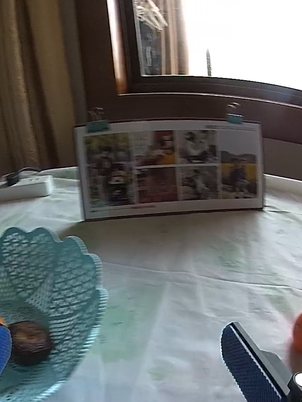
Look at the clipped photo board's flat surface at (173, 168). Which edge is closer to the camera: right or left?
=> left
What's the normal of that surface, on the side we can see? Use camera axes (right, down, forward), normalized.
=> [0.12, 0.11, -0.99]
